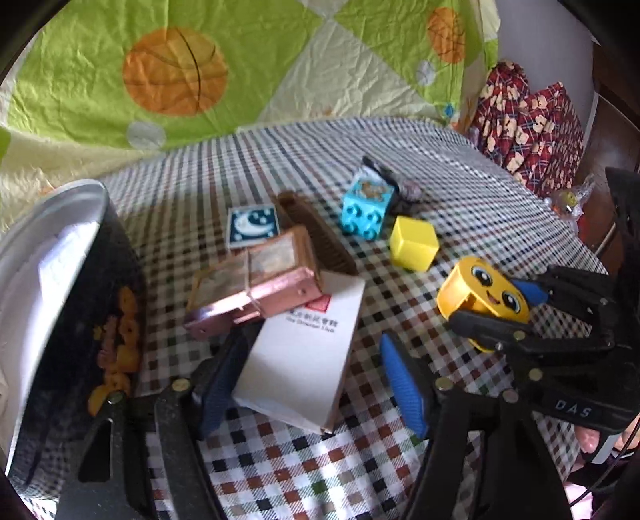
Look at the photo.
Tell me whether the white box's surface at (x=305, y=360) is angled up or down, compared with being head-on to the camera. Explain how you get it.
Normal (right, down, forward): [0.02, -0.67, -0.74]
Result: Up.

